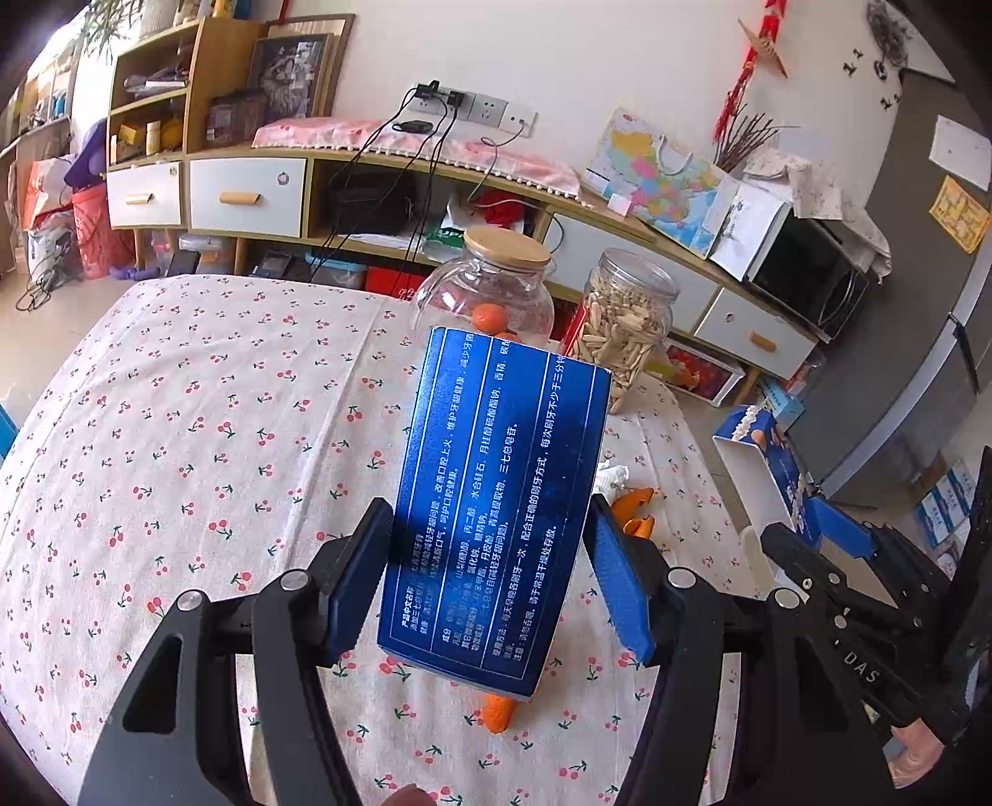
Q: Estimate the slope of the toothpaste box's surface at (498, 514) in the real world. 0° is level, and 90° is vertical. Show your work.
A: Normal (right, down, forward): x=-0.08, y=-0.13, z=-0.99
Up: x=0.29, y=-0.69, z=-0.66
Result: 44°
